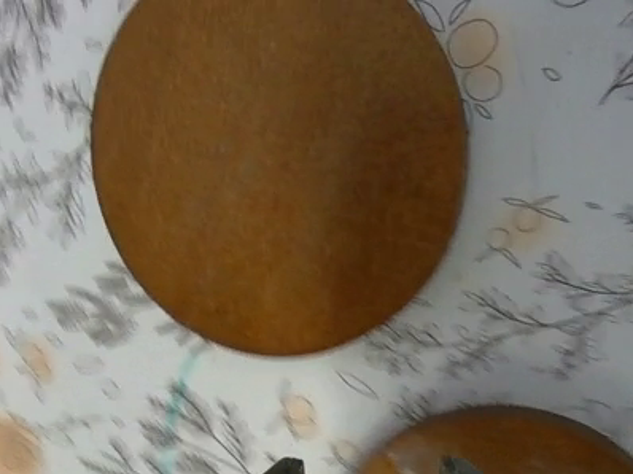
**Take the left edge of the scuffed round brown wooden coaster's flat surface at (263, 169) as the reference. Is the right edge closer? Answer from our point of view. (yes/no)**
Yes.

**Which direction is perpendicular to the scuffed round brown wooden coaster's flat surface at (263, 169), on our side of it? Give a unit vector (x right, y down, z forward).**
x=-0.34, y=0.09, z=-0.94

